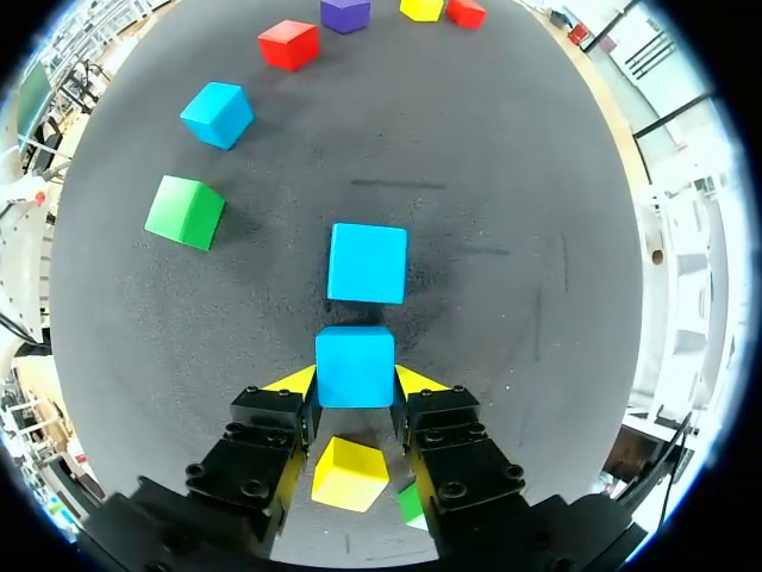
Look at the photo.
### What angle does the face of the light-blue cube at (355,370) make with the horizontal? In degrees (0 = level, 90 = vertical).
1°.

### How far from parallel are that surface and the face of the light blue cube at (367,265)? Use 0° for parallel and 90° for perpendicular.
1°.

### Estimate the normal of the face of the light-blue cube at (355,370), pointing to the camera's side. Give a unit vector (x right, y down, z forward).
x=0.12, y=-0.02, z=-0.99

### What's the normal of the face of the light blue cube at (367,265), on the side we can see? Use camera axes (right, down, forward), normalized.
x=0.13, y=0.00, z=-0.99

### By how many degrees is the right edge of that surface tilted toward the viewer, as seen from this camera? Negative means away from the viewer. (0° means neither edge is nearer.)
-4

